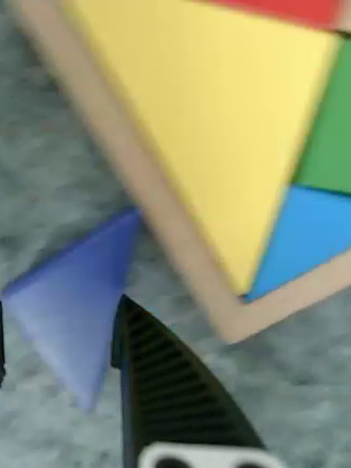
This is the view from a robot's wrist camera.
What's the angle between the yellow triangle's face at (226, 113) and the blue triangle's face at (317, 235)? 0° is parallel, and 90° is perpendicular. 4°
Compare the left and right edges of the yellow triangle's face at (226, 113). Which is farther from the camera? the right edge
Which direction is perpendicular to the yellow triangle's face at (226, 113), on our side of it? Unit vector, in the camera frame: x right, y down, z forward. (0.10, 0.29, -0.95)
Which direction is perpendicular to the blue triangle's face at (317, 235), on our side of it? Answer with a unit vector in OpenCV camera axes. (0.17, 0.31, -0.94)
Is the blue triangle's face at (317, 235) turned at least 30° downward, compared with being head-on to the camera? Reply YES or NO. NO
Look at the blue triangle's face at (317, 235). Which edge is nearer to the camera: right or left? the left edge
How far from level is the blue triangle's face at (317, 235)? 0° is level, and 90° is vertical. 4°
